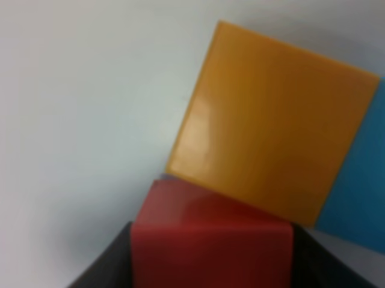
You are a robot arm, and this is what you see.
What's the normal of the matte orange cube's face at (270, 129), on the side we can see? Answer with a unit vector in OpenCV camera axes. (-0.14, 0.11, -0.98)
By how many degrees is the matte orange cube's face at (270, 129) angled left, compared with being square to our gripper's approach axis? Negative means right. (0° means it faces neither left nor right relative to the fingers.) 10
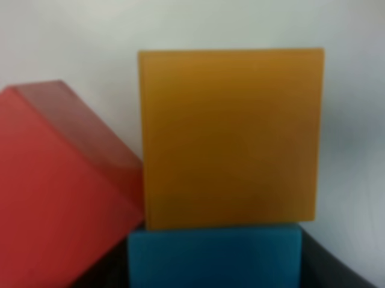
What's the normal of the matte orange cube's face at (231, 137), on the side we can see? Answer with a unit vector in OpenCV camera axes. (0.13, 0.23, -0.96)
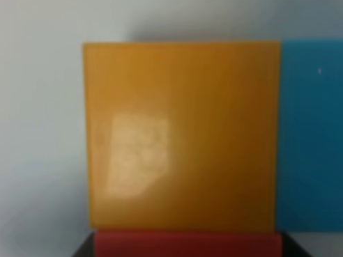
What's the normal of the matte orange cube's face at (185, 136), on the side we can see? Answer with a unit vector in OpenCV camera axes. (-0.02, 0.17, -0.99)
